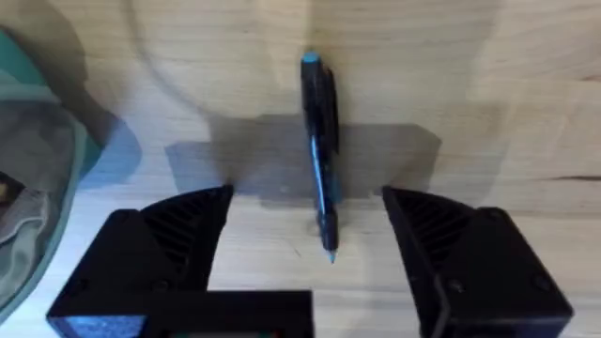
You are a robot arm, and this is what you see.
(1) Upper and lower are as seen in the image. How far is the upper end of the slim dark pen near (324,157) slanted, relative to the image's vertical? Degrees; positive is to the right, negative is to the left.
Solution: -4
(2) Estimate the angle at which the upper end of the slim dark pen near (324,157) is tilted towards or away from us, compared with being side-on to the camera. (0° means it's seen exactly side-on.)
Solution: towards by 41 deg
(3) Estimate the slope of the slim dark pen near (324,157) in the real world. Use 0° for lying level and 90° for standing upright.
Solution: 0 deg
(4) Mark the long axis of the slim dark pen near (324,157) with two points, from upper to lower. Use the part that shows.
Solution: (317,51) and (331,262)
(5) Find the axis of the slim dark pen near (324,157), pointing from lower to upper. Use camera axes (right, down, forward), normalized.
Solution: (-0.09, -0.78, -0.62)
